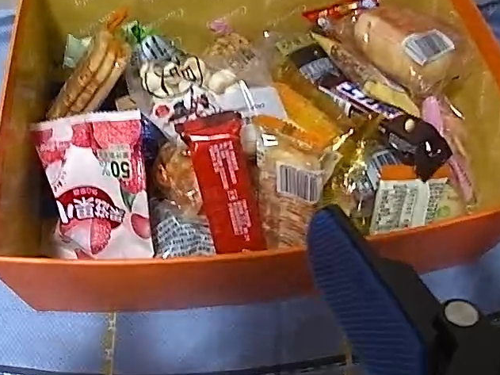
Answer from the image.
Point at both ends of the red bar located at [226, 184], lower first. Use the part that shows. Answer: [243, 255] and [208, 114]
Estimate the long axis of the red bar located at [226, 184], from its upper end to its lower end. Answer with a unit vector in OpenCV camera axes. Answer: (0.21, 0.87, 0.44)
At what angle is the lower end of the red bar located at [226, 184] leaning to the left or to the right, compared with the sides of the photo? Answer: Right by 14 degrees.
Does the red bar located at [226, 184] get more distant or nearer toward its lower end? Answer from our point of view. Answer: More distant.
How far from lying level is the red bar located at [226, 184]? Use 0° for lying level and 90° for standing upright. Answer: 47 degrees.
